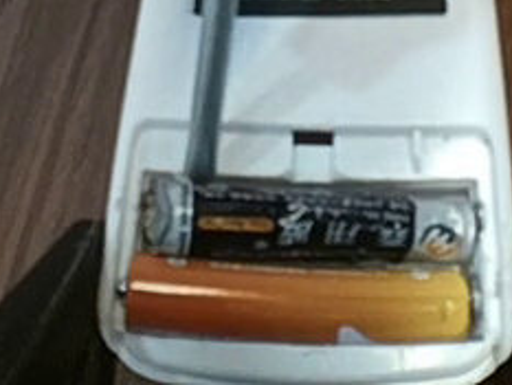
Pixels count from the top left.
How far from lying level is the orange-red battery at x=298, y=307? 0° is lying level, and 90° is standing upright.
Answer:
25 degrees.
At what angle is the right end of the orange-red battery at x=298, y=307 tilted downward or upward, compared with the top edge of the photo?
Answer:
Down by 3 degrees.
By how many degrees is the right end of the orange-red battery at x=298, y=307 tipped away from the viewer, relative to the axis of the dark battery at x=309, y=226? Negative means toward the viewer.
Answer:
2
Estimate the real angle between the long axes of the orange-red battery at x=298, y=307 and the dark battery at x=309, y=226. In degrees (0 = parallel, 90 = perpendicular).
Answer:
3 degrees.
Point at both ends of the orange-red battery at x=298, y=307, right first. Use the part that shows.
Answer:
x=471, y=310 and x=126, y=290
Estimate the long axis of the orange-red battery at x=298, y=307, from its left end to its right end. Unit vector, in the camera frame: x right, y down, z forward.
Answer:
[1.00, 0.08, -0.01]
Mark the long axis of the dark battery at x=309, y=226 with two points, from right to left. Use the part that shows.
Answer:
x=477, y=223 and x=140, y=217
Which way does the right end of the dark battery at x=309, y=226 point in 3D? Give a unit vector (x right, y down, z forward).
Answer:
[1.00, 0.04, -0.04]
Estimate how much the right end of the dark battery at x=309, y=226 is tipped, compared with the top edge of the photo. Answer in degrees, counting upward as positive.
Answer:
-1
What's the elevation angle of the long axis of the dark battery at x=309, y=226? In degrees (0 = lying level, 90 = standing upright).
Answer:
24 degrees.
